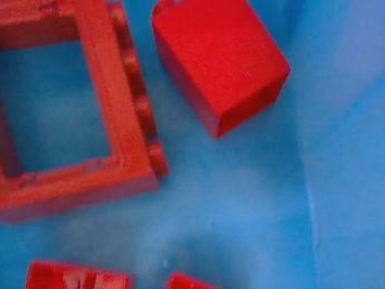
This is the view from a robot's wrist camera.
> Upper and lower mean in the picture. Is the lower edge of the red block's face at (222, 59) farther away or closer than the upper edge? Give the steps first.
Normal (right, down, forward): x=-0.02, y=-0.18, z=-0.98
Result: Closer
